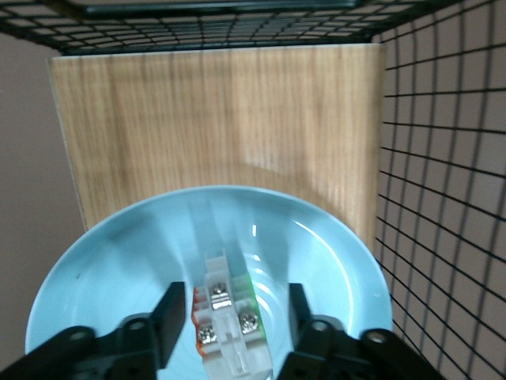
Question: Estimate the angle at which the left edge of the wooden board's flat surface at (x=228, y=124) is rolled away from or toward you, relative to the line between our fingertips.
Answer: Toward by 8 degrees

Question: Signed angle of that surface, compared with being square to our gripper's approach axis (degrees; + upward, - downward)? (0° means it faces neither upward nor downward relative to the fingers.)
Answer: -12

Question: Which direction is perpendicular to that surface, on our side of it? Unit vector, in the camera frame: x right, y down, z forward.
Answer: (0.13, 0.28, -0.95)

